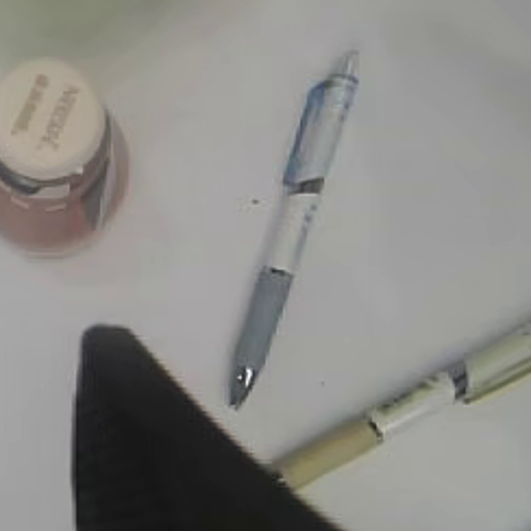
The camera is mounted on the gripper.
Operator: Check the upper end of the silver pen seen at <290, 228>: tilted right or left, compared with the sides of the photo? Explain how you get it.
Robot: Ends: upper <345, 50>; lower <236, 406>
Result: right
